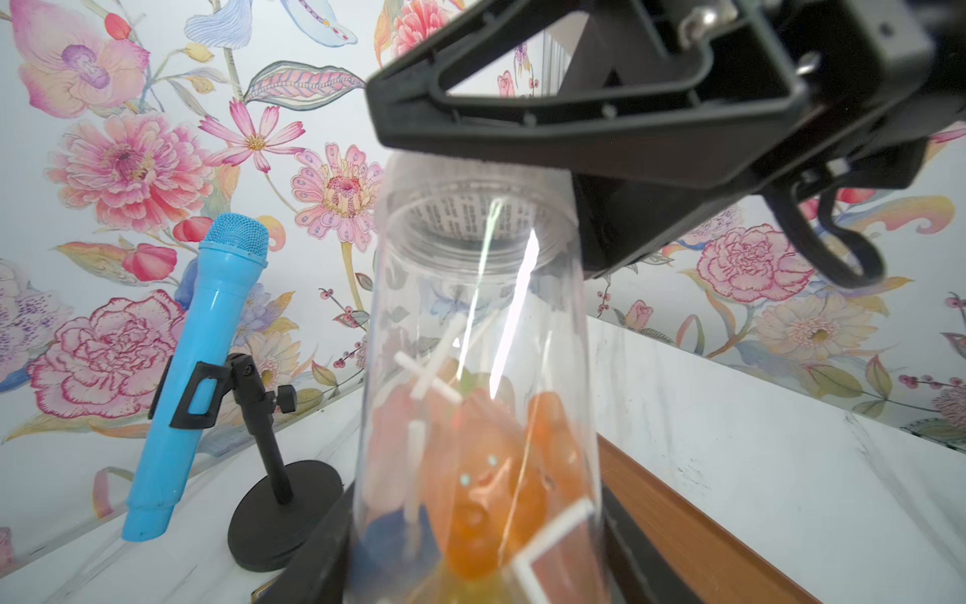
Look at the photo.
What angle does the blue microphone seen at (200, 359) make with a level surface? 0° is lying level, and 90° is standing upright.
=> 52 degrees.
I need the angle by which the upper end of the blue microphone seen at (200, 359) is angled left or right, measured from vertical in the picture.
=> Right by 18 degrees.
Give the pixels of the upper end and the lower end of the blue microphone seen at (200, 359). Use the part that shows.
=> (245, 216) and (142, 541)
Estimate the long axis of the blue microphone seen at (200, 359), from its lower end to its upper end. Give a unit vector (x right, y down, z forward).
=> [0.17, -0.97, 0.18]
